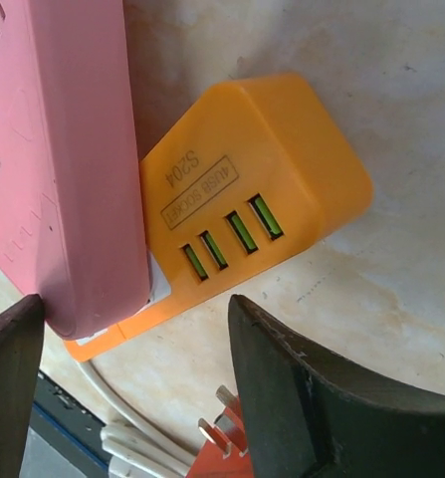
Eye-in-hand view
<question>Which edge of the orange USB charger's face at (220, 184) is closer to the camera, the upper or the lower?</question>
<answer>The upper edge.</answer>
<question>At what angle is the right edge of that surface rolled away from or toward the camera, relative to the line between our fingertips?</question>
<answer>Toward the camera by 44 degrees.</answer>
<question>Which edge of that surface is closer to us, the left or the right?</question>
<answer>The right edge.</answer>
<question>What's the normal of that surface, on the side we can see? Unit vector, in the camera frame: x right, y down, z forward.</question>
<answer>(-0.57, 0.29, -0.77)</answer>
